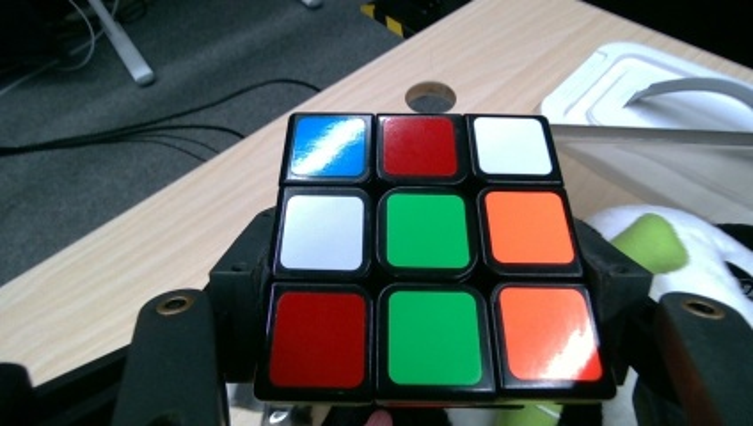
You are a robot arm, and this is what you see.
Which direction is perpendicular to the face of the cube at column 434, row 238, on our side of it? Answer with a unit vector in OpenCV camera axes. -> x=0.00, y=-0.46, z=-0.89
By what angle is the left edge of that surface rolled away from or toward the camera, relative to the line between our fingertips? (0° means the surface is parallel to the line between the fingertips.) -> 0 degrees
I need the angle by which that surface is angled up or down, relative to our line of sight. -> Up by 24 degrees
